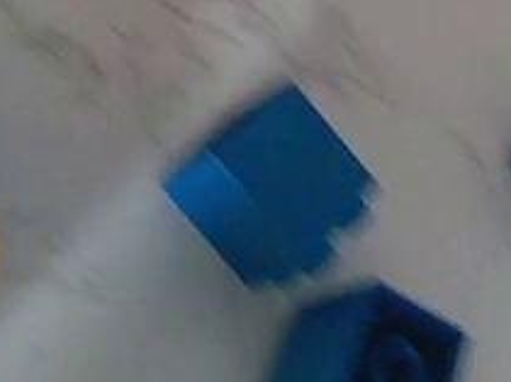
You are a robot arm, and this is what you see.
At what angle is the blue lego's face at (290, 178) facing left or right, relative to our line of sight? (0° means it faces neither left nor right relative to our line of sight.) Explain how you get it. Normal (right, down, forward): x=0.45, y=-0.20, z=-0.87
Result: 29 degrees right
